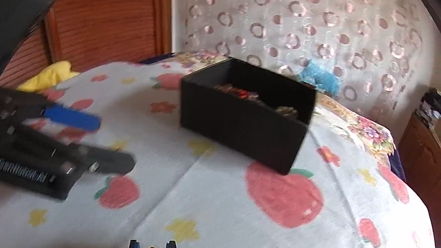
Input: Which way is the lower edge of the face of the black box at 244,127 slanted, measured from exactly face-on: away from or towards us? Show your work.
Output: Normal (right, down, forward): x=-0.45, y=0.40, z=-0.80
Result: Away.
